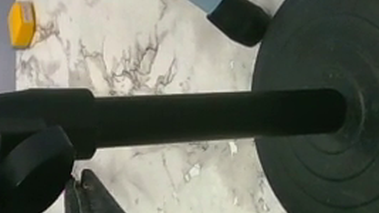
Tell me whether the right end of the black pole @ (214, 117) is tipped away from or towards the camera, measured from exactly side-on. away
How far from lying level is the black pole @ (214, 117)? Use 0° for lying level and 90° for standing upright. 88°
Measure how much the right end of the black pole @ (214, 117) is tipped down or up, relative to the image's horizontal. 3° up
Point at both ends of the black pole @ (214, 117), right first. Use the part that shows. (346, 110) and (95, 124)
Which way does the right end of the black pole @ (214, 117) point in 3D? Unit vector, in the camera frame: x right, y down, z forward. (0.83, -0.04, 0.55)
